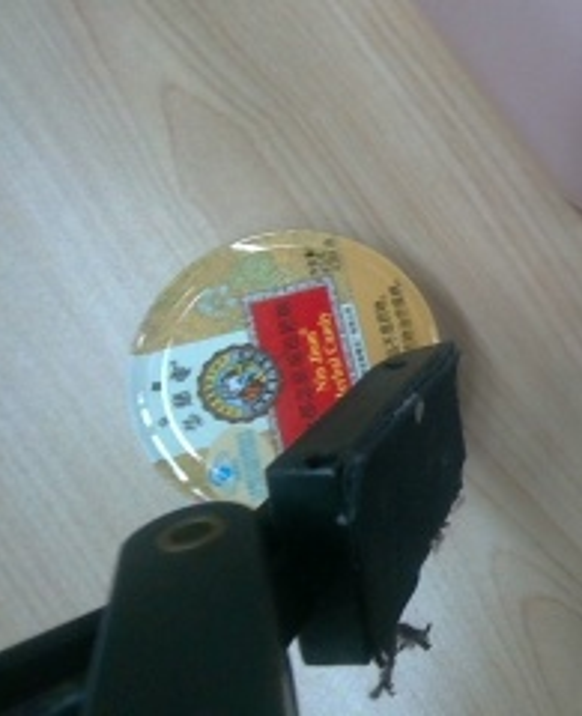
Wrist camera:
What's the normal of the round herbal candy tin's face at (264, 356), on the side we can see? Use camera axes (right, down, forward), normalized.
(-0.31, -0.19, -0.93)
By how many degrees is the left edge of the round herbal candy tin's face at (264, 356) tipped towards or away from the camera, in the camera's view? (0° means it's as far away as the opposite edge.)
away from the camera by 20 degrees
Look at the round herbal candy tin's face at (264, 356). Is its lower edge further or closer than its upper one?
closer
